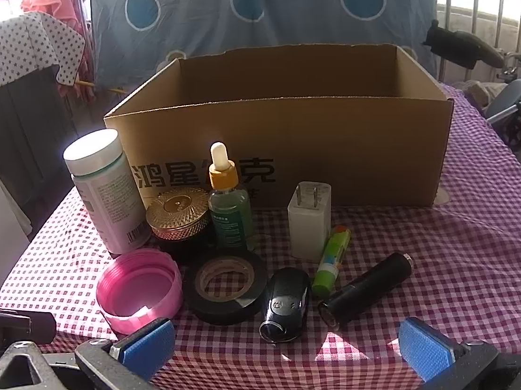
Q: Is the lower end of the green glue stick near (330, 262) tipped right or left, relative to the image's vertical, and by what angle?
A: 19 deg left
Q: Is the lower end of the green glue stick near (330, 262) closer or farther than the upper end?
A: closer
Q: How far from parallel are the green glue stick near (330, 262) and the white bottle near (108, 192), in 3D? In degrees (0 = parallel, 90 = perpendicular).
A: 81 deg
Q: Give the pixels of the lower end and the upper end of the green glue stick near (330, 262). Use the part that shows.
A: (317, 299) and (343, 225)
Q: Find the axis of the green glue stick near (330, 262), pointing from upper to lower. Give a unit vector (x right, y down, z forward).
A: x=-0.38, y=0.64, z=-0.67
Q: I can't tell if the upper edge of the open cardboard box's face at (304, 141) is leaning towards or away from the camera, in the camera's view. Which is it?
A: towards the camera
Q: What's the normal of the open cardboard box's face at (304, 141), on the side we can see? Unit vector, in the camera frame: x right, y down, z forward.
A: x=-0.12, y=0.59, z=-0.80
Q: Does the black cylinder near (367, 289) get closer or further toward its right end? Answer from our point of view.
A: further
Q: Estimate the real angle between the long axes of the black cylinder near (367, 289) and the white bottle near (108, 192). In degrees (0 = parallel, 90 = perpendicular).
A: 83 deg
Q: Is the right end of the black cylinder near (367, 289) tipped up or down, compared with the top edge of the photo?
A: up
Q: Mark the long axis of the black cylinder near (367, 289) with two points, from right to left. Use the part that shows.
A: (409, 255) and (324, 321)
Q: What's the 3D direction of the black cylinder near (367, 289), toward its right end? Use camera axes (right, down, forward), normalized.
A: x=0.82, y=-0.45, z=0.35
